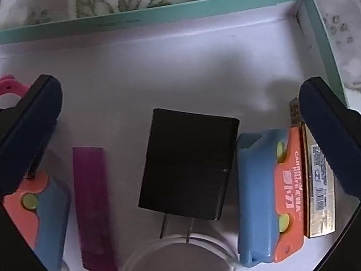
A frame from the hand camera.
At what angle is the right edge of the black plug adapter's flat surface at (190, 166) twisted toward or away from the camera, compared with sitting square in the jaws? 8° toward the camera.
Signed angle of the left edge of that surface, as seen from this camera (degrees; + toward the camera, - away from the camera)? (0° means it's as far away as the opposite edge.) -5
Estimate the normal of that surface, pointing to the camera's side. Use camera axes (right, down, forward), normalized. [-0.12, -0.10, -0.99]
